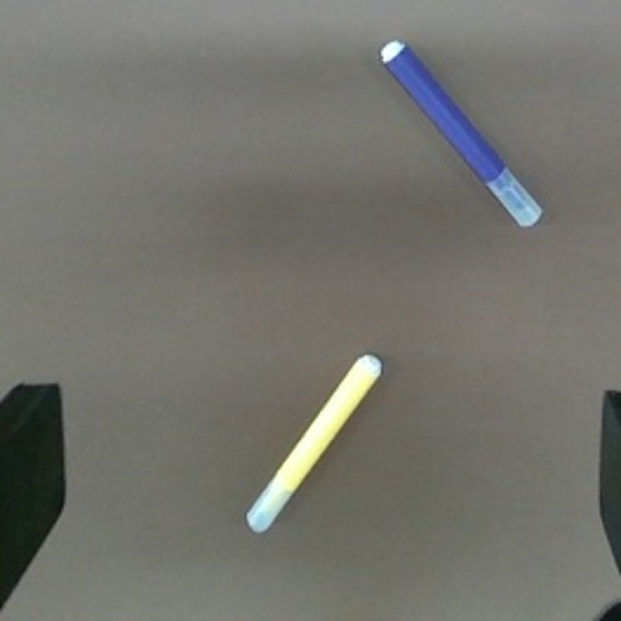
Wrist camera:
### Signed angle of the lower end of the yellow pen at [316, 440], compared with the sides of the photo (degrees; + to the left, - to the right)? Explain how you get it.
Ends: lower [252, 529]; upper [376, 357]
Result: 36

